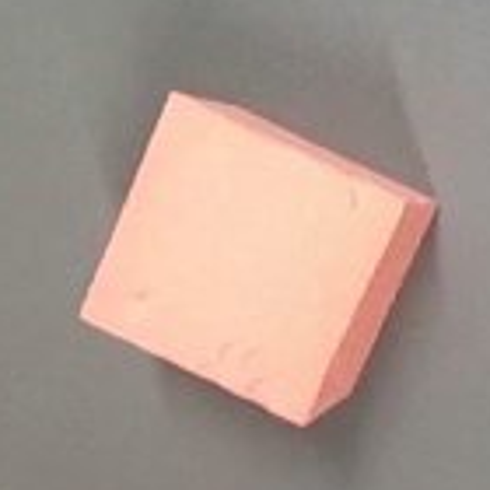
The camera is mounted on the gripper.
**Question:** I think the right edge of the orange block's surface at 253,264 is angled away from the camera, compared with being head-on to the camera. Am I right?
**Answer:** No

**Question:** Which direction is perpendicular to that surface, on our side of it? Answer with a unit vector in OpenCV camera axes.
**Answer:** (-0.27, 0.03, -0.96)

